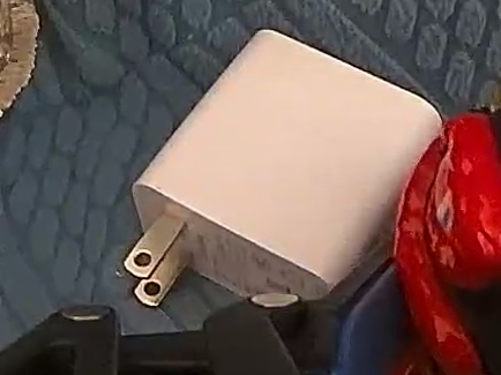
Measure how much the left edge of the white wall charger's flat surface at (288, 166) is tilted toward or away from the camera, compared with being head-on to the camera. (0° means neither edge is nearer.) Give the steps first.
Normal (right, down, forward): (0.01, -0.50, -0.87)
Result: 3° toward
